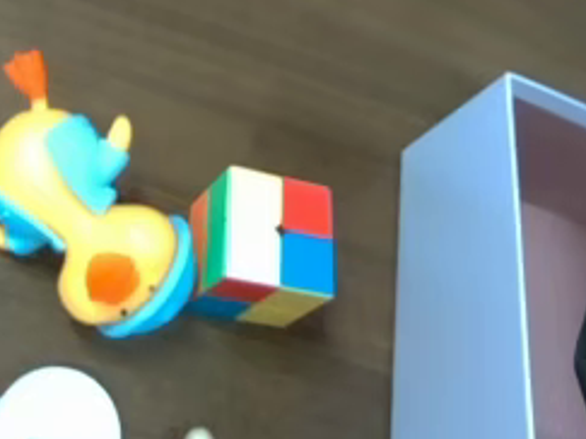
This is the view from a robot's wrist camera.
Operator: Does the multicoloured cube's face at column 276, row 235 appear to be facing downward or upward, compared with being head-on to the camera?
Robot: up
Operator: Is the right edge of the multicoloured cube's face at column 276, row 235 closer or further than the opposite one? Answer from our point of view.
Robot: further
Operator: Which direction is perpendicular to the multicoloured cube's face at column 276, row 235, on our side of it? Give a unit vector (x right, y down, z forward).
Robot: [0.43, -0.35, -0.83]
